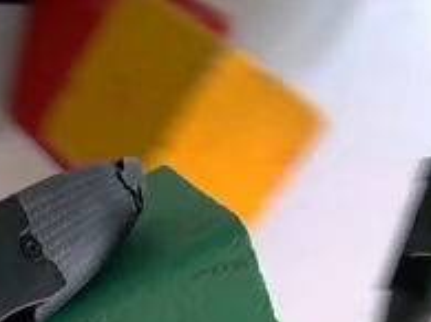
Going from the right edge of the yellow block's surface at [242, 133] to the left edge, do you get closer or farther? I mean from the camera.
closer

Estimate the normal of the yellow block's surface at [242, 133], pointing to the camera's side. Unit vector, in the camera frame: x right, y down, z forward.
x=0.54, y=0.38, z=-0.75

